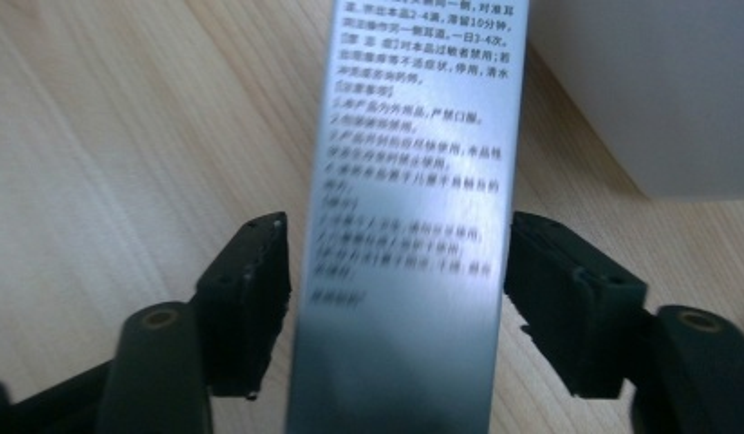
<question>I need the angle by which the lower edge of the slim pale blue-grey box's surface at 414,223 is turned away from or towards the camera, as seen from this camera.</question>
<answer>Towards by 2 deg</answer>
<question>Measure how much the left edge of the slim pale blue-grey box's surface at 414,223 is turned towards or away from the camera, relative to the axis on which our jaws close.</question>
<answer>Towards by 1 deg</answer>
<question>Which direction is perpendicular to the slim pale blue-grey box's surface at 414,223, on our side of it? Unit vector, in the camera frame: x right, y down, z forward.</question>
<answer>(0.04, -0.04, -1.00)</answer>
